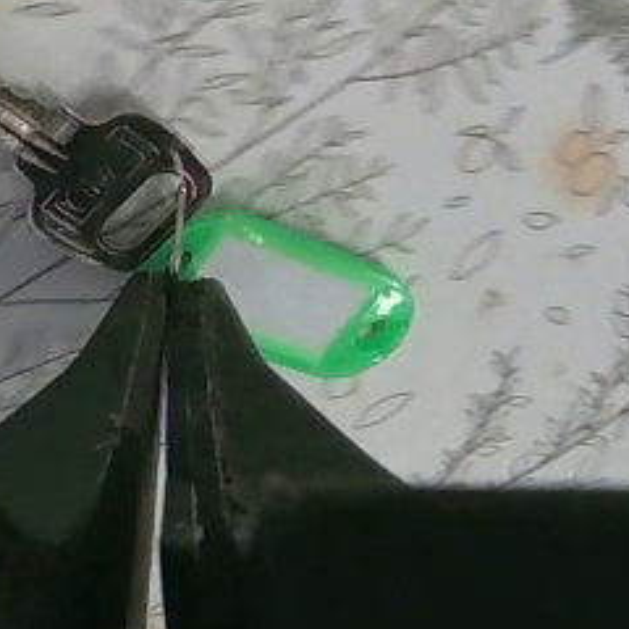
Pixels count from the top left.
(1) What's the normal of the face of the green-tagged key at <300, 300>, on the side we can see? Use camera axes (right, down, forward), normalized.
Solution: [0.35, 0.53, -0.77]
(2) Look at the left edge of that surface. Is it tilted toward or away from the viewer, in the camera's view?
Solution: Toward.
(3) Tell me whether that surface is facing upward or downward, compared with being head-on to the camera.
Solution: Down.
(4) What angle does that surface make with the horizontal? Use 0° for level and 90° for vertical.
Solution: 5°.
